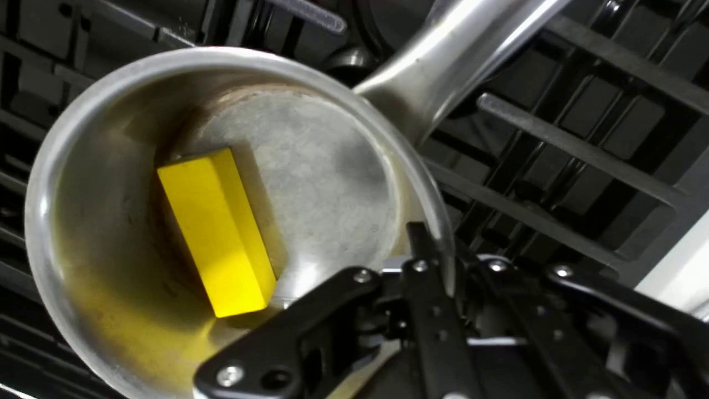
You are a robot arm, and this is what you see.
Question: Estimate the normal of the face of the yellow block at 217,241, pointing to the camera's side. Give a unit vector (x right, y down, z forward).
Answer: [-0.03, 0.27, -0.96]

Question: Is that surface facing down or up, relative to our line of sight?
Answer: Down.

